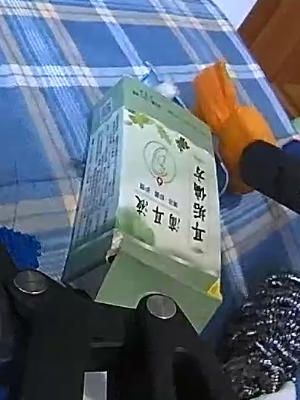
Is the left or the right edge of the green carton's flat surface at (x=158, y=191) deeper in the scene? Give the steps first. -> Normal (right, down, forward): x=0.65, y=-0.41, z=-0.64
Result: the right edge
